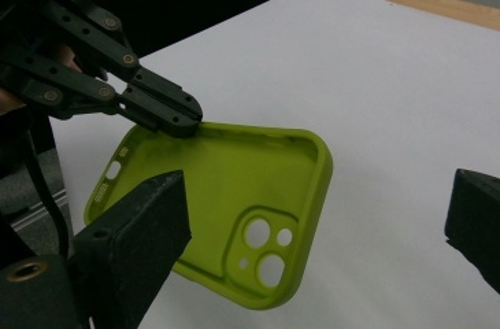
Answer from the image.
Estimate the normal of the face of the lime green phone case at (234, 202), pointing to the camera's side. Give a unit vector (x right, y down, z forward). [-0.56, -0.36, -0.75]
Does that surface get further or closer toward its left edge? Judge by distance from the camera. further
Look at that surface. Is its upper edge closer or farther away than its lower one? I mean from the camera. farther away
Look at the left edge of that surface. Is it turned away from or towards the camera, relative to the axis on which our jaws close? away
